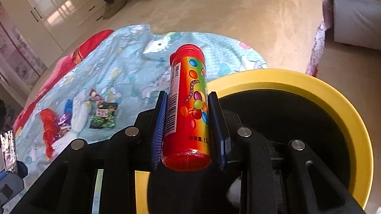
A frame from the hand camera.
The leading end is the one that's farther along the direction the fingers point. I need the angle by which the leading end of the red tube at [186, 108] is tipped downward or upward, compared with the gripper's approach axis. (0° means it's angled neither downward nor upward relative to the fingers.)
25° up

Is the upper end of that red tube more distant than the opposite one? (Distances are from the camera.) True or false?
true

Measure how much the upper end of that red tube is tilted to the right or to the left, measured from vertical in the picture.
3° right

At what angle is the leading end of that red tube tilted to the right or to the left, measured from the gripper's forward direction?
2° right

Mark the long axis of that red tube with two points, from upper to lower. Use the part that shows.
[189, 44] and [183, 171]

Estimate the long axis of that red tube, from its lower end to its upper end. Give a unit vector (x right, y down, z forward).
(0.03, -0.84, 0.55)

